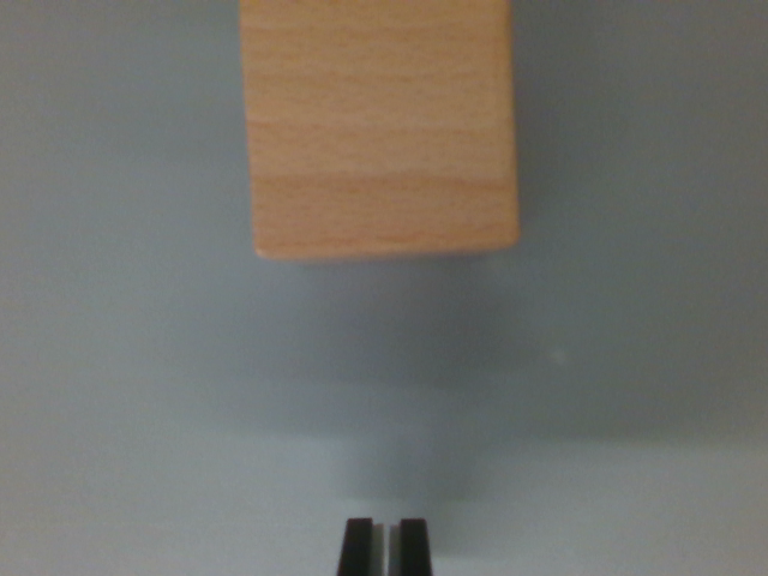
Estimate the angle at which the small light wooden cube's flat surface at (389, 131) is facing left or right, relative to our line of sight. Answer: left by 1 deg
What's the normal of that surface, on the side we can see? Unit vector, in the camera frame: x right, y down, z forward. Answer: (-0.03, 0.03, -1.00)
